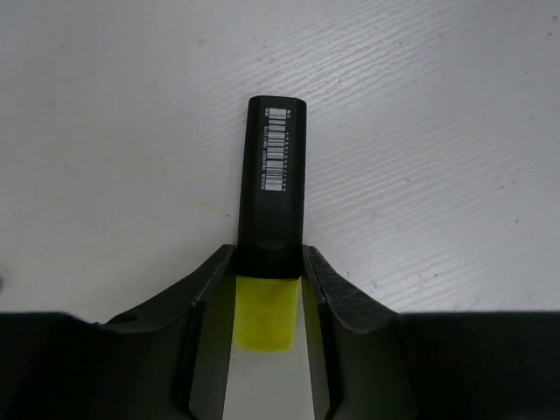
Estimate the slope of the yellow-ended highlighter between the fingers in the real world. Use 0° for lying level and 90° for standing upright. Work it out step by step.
Ends: upper (280, 96); lower (263, 351)
Axis, lower to upper (right, down, forward): x=0.07, y=-1.00, z=-0.06
Up: x=0.04, y=0.09, z=-1.00
Result: 1 degree.
